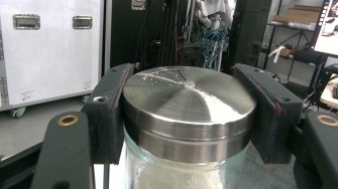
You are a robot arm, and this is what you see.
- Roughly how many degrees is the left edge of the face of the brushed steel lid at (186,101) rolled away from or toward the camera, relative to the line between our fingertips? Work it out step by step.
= Normal (right, down, forward): [0.06, -0.87, -0.48]
Line between the fingertips: [1.00, 0.00, 0.04]
Result: Toward the camera by 2 deg.
